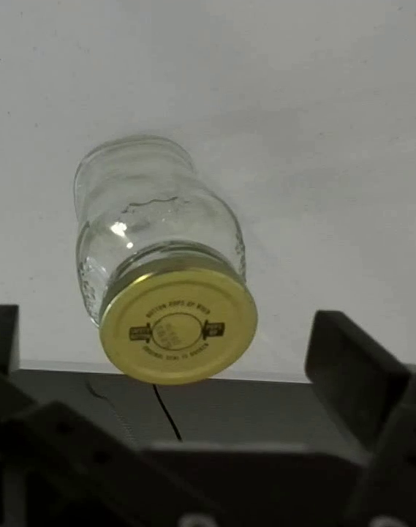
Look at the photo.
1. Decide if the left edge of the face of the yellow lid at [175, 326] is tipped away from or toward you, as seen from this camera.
Toward me.
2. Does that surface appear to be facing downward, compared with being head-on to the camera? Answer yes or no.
Yes.
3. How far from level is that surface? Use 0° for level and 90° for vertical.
5 degrees.
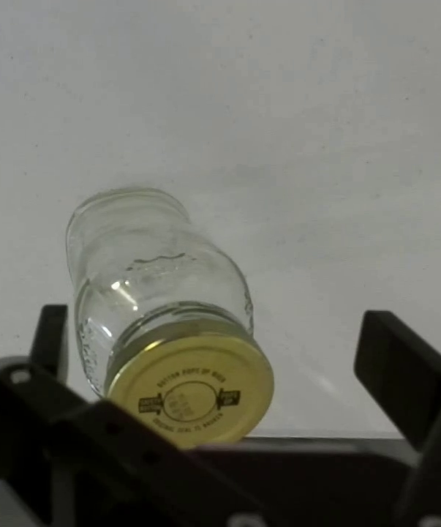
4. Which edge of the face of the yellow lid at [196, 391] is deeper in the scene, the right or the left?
The right edge.
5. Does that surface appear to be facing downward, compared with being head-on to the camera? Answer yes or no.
Yes.
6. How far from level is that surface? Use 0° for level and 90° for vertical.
4 degrees.
